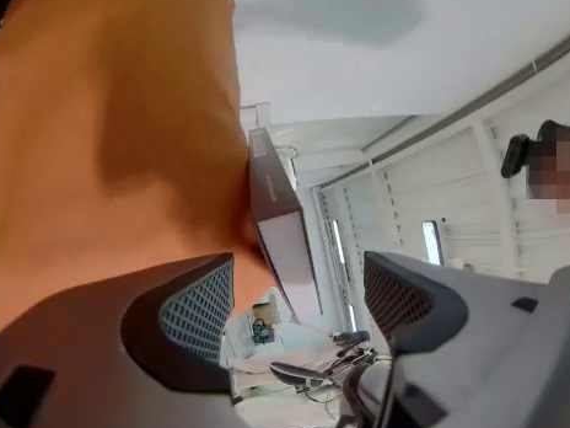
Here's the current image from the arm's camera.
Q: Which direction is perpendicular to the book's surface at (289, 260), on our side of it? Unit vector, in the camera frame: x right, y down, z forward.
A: x=0.15, y=0.65, z=-0.74
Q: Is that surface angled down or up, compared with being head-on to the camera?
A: Down
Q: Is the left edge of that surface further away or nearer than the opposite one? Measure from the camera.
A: Nearer
